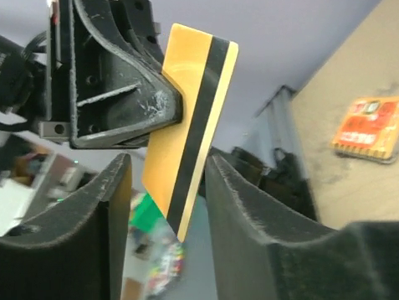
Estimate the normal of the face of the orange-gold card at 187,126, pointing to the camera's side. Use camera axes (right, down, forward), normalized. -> [-0.78, -0.04, -0.62]
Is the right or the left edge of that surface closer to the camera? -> right
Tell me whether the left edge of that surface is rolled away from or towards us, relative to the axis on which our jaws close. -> away
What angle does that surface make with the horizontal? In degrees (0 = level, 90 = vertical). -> 30 degrees
